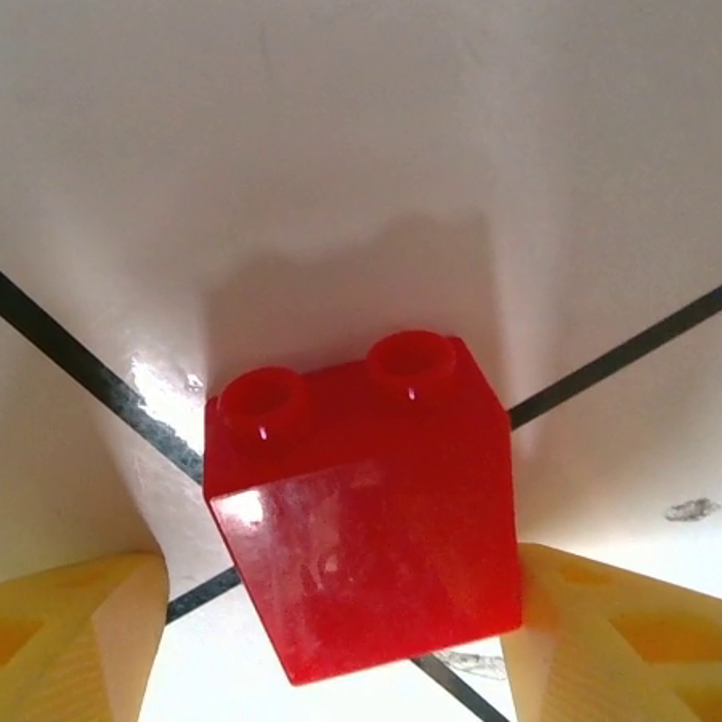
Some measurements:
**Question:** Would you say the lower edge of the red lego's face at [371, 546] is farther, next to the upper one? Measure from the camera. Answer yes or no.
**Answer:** yes

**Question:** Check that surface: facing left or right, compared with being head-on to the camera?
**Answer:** right

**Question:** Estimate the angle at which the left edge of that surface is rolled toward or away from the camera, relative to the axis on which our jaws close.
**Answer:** toward by 9°

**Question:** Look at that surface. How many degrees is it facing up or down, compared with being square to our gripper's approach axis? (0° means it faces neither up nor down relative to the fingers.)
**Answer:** 0°

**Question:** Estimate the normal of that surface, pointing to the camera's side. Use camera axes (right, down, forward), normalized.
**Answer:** (0.20, 0.47, -0.86)

